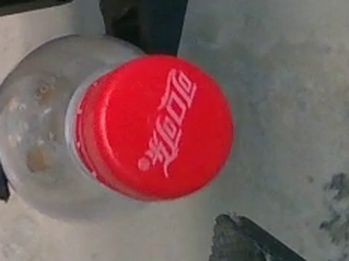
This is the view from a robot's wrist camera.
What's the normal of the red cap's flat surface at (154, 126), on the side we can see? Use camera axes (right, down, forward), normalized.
(0.46, 0.04, -0.89)

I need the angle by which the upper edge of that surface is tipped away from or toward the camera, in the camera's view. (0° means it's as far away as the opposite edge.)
2° toward

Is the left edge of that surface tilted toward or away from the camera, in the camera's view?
toward

